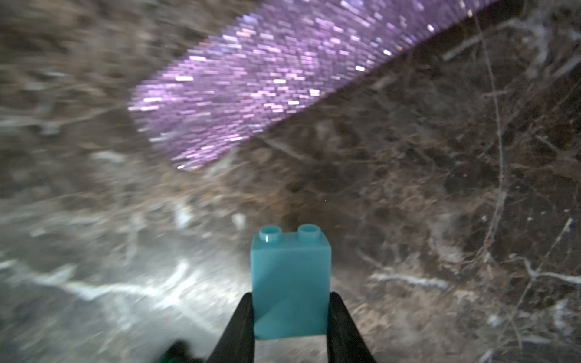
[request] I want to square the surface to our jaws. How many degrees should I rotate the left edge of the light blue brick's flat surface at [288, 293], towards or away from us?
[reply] Turn it 3° away from us
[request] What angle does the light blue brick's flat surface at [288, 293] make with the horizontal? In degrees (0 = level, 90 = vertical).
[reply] 2°
